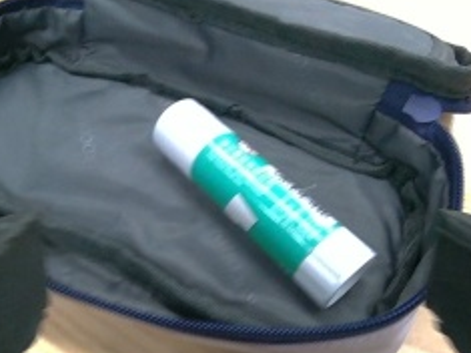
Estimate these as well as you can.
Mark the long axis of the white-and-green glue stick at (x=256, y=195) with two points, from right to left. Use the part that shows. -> (x=353, y=283) and (x=164, y=111)
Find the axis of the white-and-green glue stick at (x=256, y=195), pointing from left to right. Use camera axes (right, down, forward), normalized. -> (0.67, 0.61, -0.41)
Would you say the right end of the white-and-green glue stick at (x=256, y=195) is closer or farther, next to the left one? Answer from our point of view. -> closer
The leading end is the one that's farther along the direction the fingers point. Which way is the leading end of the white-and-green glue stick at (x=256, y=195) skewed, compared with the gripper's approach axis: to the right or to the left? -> to the left
